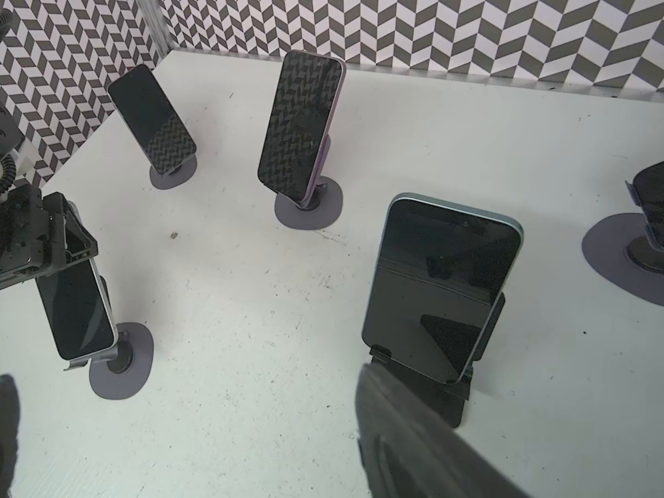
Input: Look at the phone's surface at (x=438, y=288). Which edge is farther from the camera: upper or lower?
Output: Lower
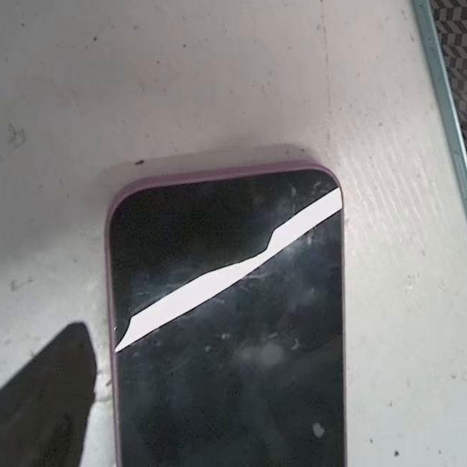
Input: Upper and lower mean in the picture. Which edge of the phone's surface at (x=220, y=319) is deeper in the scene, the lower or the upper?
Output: Lower
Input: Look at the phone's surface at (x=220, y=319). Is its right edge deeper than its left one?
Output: Yes
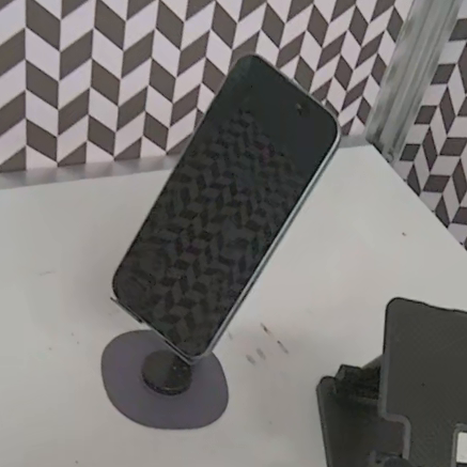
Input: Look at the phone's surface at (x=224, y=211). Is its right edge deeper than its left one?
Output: No
